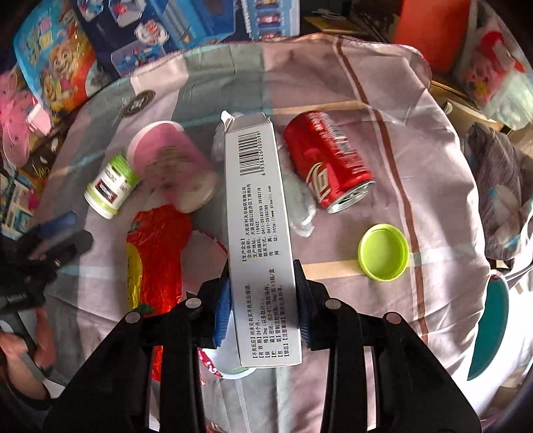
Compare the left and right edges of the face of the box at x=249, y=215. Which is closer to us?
Right.
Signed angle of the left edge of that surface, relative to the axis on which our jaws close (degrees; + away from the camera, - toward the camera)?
12
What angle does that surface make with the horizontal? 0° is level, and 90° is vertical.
8 degrees.
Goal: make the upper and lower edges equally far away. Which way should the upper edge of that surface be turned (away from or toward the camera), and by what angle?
Turn it 16 degrees toward the camera.
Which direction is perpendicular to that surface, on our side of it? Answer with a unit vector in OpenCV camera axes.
x=-0.19, y=-0.26, z=-0.95
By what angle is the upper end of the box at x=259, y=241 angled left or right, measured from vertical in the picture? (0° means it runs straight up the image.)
5 degrees left.
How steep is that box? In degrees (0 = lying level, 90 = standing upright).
6 degrees.
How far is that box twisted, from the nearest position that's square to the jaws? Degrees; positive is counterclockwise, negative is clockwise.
6
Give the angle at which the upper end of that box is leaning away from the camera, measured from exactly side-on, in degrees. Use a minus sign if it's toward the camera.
12
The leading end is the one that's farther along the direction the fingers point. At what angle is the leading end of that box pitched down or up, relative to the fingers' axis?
60 degrees up.
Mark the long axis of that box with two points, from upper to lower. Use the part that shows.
x=249, y=113 and x=270, y=367
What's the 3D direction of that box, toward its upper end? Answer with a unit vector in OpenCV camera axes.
x=-0.09, y=-0.96, z=0.25
